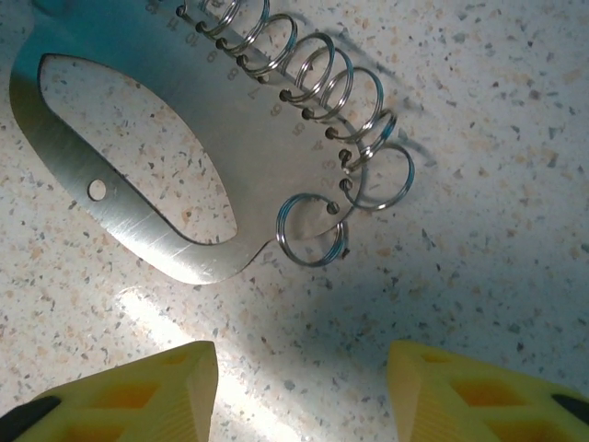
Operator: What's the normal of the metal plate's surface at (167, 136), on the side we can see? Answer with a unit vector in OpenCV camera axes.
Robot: (-0.17, -0.03, -0.98)
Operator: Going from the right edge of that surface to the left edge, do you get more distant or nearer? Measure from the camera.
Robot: more distant
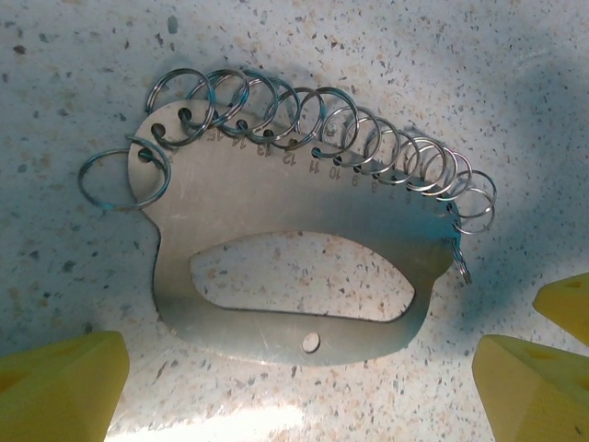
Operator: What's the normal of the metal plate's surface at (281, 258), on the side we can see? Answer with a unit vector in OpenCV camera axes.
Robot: (0.49, 0.01, -0.87)
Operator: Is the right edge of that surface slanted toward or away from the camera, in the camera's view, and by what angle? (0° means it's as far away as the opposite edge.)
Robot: 28° away
